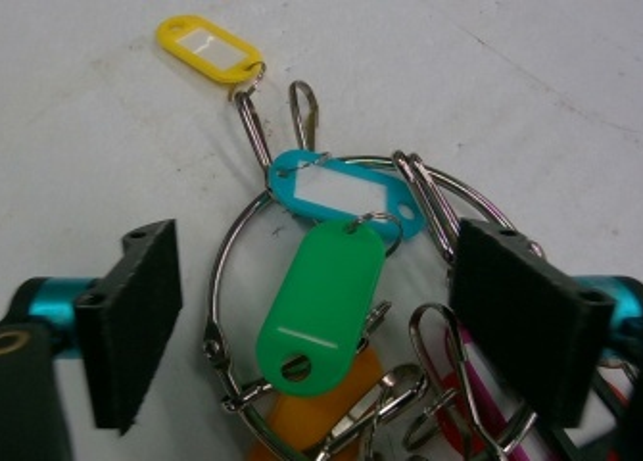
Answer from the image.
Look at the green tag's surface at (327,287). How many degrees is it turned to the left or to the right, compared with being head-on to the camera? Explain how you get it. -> Normal (right, down, forward): x=-0.02, y=-0.61, z=-0.79
Result: 0°
